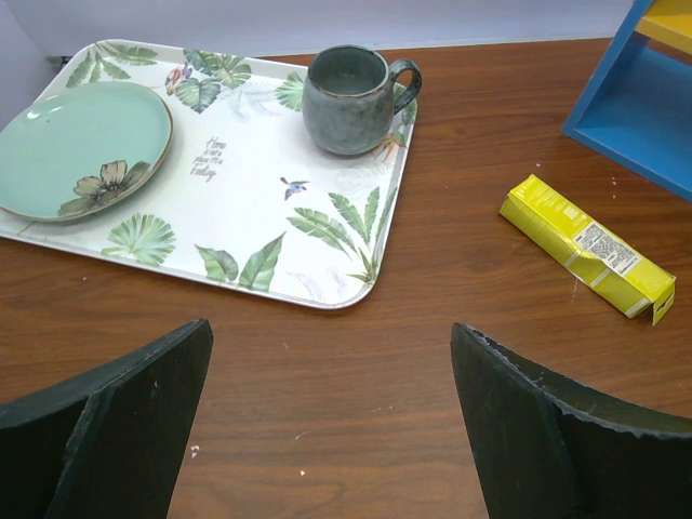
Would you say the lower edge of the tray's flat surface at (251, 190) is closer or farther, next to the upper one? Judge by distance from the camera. Closer.
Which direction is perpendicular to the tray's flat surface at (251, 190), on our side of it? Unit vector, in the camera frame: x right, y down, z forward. [-0.01, -0.48, -0.88]
